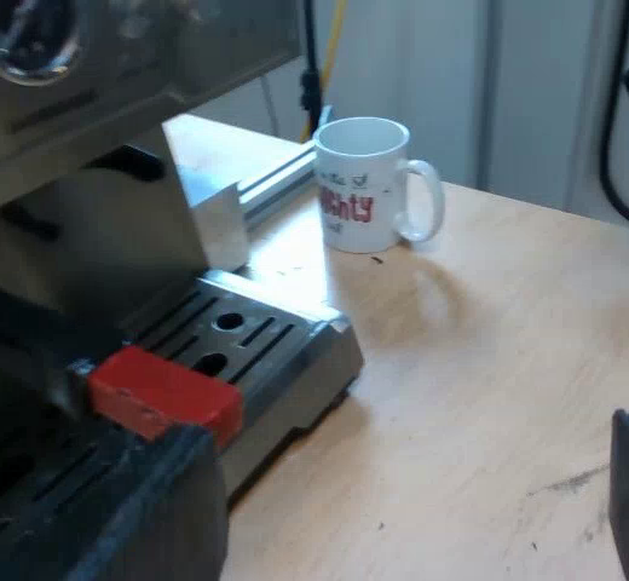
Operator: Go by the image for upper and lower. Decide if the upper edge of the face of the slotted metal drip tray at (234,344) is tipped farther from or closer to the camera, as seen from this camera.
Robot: Farther.
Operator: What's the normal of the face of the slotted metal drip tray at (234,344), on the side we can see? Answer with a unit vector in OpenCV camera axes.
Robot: (-0.05, -0.83, -0.55)
